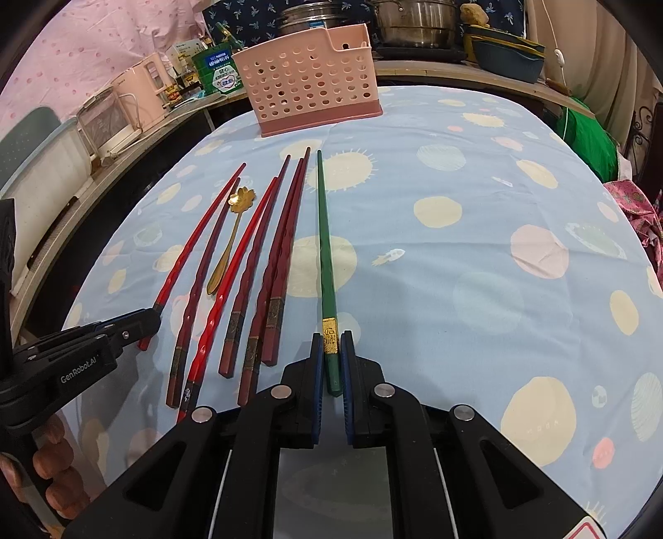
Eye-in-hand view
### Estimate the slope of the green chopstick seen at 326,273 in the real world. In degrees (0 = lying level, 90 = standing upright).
1 degree

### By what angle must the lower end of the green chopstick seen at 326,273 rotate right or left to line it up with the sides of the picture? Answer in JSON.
{"turn": "left", "degrees": 3}

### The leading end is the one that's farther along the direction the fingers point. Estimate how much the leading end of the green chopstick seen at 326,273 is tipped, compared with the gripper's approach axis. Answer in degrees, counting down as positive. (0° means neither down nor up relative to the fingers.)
-37

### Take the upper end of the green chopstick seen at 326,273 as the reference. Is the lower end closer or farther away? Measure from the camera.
closer

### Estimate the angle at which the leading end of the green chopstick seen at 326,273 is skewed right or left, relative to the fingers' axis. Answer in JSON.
{"direction": "left", "degrees": 4}

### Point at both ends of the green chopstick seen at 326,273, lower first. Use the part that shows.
334,396 and 319,150

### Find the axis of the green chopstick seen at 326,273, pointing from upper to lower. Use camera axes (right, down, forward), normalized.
x=0.06, y=0.76, z=-0.65

